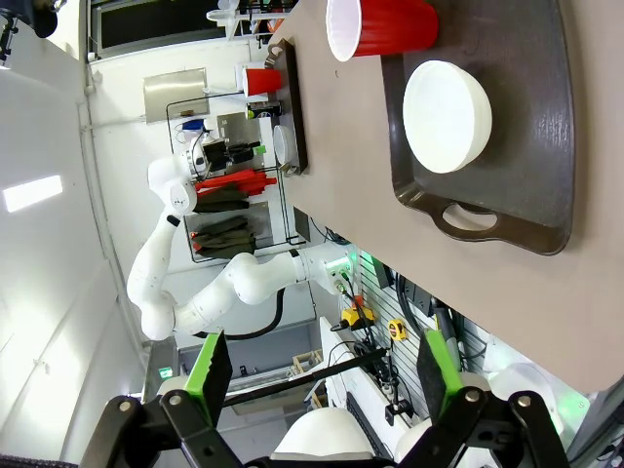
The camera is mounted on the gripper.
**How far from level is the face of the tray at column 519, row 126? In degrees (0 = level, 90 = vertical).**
0°

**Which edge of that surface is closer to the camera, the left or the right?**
the right edge

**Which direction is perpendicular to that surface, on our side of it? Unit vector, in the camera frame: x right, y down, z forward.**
x=-0.94, y=0.20, z=-0.27

